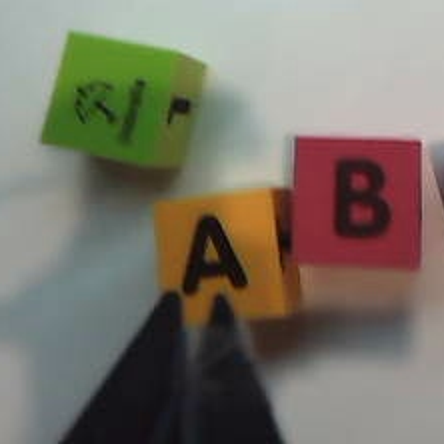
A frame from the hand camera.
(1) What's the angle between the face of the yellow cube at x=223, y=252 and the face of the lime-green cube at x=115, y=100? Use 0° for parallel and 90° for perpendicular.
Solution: 2°
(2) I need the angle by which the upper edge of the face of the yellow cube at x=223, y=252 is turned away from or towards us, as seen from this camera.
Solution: 3° towards
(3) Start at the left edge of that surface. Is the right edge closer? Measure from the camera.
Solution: yes
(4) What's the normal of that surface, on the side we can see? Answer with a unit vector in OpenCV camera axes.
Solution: (-0.25, 0.02, -0.97)
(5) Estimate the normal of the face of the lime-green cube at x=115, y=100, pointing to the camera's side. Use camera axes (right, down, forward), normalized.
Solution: (-0.23, 0.04, -0.97)
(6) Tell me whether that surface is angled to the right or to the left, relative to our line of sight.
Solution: left
